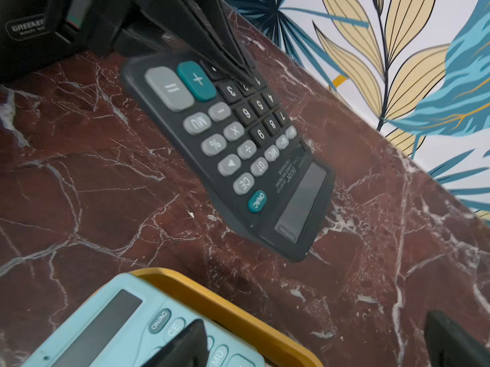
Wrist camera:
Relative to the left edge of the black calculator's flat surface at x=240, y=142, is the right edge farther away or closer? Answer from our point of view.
Farther away
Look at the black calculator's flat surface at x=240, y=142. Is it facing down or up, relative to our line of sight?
Up
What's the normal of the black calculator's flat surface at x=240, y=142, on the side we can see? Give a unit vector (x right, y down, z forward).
x=0.60, y=-0.31, z=-0.73
